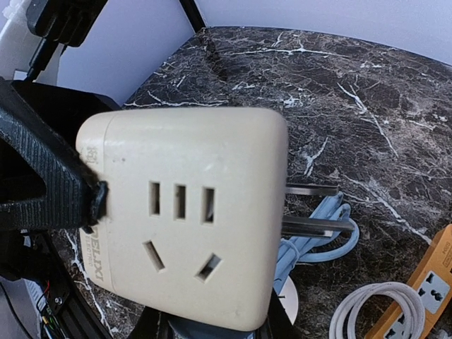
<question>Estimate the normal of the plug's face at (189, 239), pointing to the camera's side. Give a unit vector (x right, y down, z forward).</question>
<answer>[-0.19, 0.04, -0.98]</answer>
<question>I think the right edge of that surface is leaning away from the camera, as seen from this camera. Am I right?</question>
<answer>no</answer>
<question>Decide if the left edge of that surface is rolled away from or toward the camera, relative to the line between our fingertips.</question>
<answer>away</answer>
